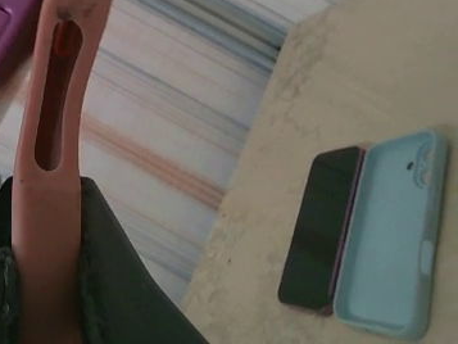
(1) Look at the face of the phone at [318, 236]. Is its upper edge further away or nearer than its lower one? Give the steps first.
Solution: Normal (right, down, forward): [-0.82, -0.42, -0.38]
Result: Further away.
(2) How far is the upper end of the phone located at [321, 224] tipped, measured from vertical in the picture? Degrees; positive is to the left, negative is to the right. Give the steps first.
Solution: Ends: upper [342, 142]; lower [299, 310]
Result: -14
